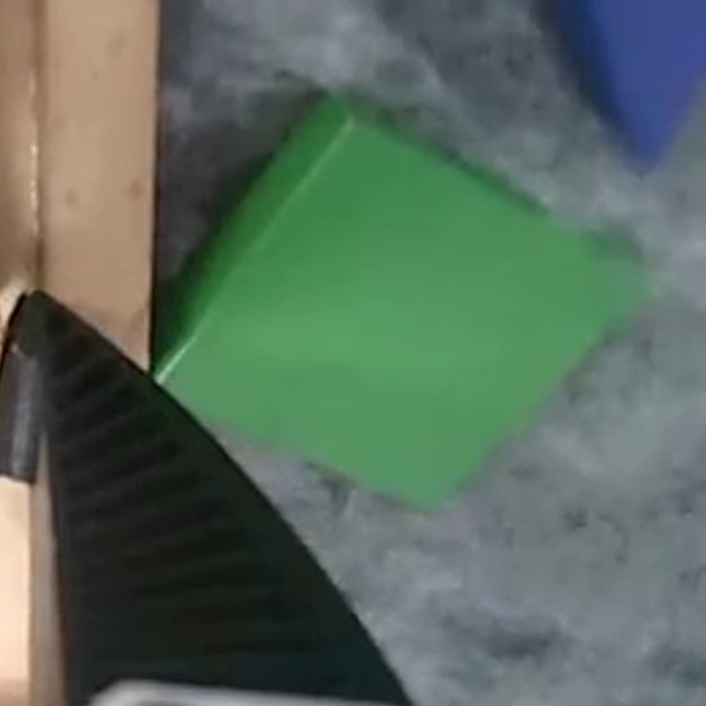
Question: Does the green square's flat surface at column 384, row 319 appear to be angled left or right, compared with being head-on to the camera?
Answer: right

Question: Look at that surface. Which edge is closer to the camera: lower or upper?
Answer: the upper edge

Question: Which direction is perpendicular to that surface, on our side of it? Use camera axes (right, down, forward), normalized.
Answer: [0.27, 0.59, -0.76]

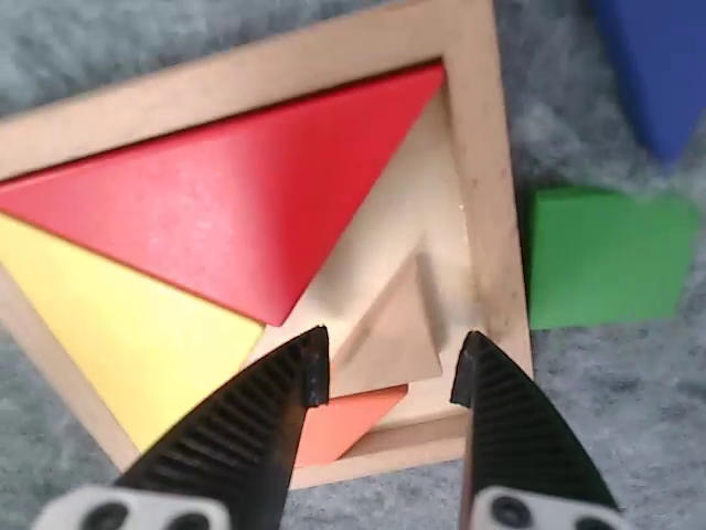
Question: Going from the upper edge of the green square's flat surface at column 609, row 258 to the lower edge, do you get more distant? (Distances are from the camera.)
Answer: yes

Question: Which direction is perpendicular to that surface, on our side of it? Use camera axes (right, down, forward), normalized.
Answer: [0.05, 0.53, -0.85]

